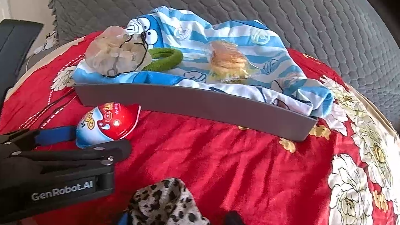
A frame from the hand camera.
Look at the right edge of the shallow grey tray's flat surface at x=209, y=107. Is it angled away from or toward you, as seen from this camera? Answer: toward me
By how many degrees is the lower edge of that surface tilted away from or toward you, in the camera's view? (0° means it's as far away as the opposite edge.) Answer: away from me by 36 degrees
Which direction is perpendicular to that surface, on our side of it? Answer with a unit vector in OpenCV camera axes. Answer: [-0.18, 0.61, -0.77]
